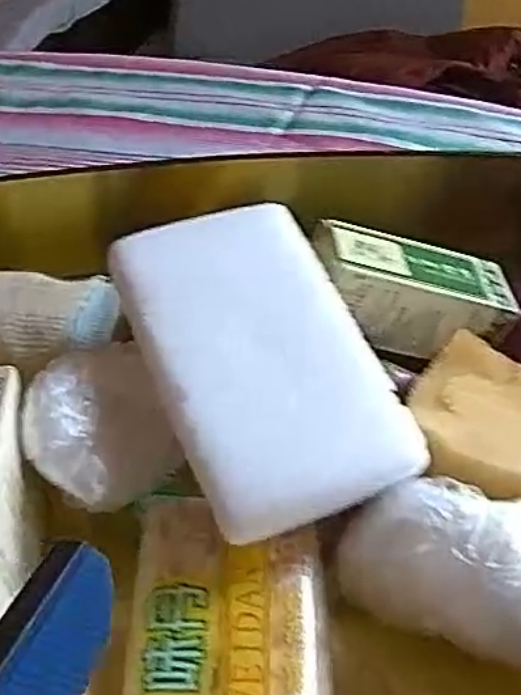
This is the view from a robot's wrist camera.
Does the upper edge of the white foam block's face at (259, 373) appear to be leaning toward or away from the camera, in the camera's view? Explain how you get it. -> Normal (right, down, forward): [0.10, -0.57, -0.81]
Result: Away from the camera
